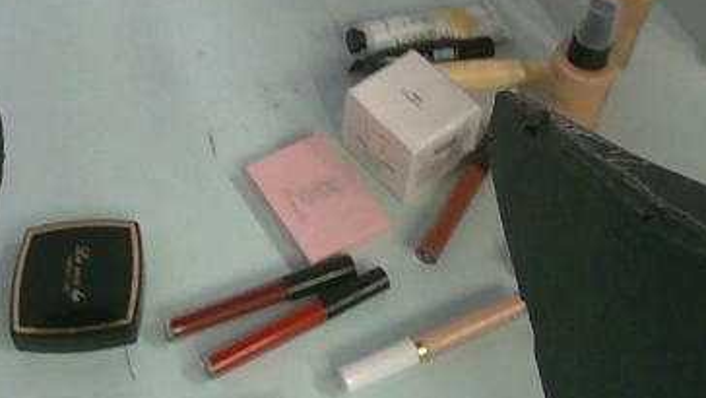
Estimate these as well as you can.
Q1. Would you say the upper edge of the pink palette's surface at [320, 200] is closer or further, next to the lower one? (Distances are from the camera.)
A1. further

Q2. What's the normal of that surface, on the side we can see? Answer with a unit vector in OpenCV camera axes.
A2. (0.06, -0.56, -0.83)

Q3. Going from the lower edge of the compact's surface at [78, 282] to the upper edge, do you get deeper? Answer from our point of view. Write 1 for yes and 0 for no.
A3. 1

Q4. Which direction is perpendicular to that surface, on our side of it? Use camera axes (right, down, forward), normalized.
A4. (0.08, -0.56, -0.82)

